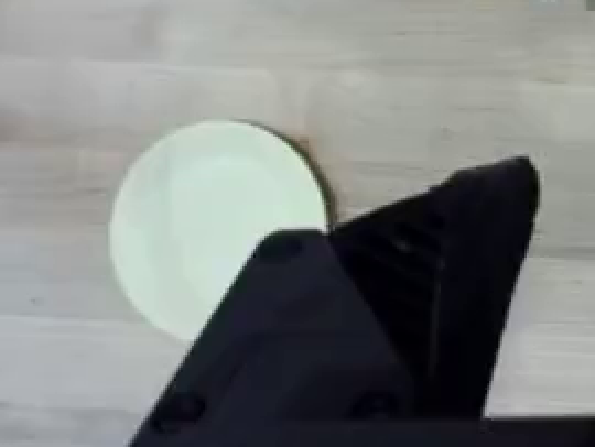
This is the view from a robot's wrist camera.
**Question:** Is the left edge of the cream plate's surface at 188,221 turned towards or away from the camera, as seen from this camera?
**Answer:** away from the camera

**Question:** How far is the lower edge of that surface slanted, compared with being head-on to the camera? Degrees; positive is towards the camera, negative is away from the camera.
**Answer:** -6

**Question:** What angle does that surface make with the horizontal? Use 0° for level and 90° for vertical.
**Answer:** 2 degrees

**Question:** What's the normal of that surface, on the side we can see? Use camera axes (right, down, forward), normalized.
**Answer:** [-0.51, 0.09, -0.85]

